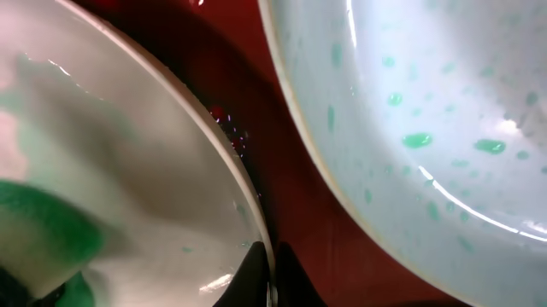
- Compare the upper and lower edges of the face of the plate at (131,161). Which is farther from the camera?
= Lower.
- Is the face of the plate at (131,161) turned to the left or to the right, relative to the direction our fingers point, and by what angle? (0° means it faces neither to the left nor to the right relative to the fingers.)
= 10 degrees left.
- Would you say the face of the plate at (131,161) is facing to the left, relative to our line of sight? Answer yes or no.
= Yes.
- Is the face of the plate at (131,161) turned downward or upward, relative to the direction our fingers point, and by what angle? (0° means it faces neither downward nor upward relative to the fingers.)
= 1 degree down.
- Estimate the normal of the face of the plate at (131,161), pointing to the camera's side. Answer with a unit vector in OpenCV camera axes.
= [-0.17, 0.43, -0.89]
